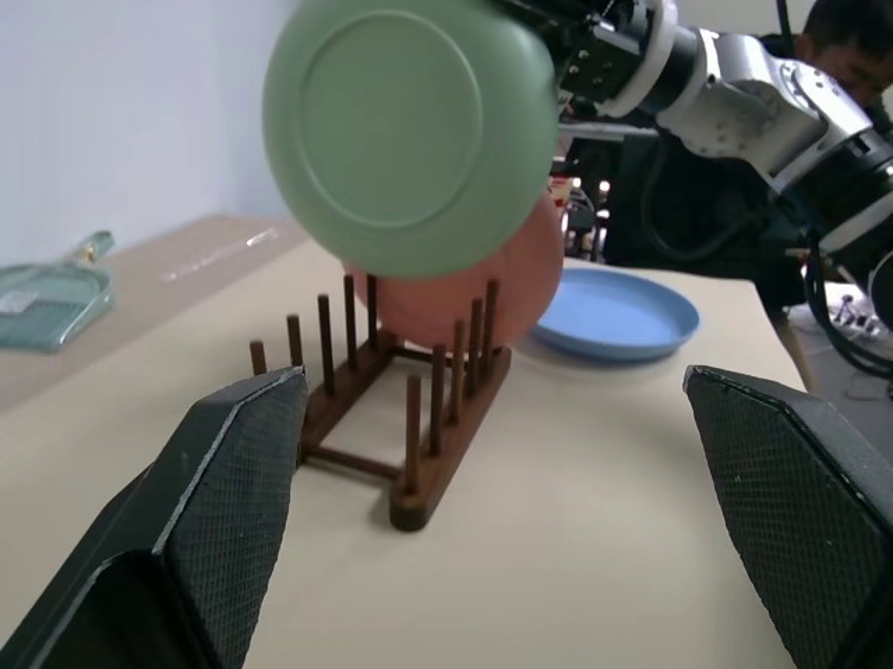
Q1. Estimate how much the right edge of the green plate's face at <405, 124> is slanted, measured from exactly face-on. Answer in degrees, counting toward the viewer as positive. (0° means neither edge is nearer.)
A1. 16

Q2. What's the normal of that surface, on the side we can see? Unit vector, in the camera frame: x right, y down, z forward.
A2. x=-0.21, y=0.39, z=-0.90

